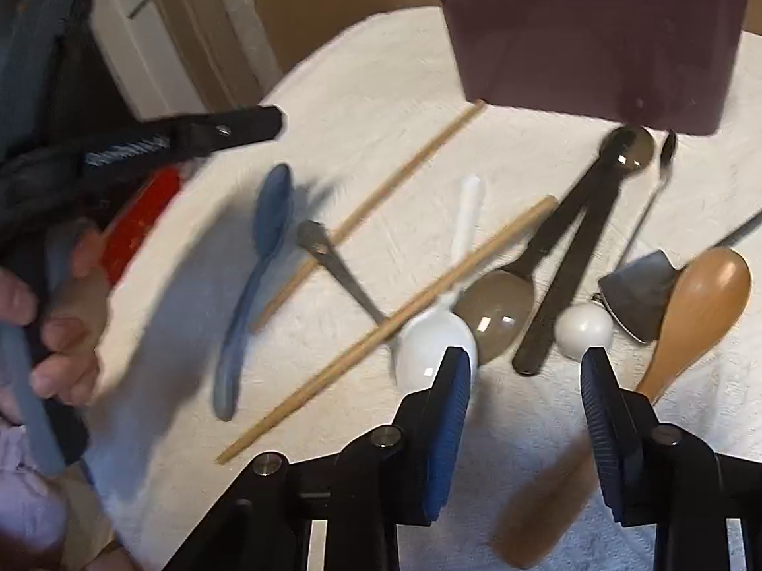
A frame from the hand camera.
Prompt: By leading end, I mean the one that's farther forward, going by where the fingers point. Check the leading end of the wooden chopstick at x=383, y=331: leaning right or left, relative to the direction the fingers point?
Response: Right

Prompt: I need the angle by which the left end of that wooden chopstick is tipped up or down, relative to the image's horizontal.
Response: Down by 38 degrees

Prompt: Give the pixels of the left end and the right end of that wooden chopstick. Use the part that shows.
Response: x=218, y=463 and x=555, y=199

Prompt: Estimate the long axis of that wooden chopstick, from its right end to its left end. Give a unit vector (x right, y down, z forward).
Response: [-0.80, 0.60, 0.00]

